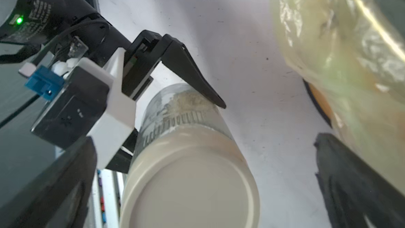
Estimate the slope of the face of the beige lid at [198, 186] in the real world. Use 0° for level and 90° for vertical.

37°.

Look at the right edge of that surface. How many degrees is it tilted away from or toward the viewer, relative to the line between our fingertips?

8° away.

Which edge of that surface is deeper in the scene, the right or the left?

Right.

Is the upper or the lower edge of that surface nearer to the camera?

Upper.

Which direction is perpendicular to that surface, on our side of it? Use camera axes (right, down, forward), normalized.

[0.13, 0.38, -0.92]

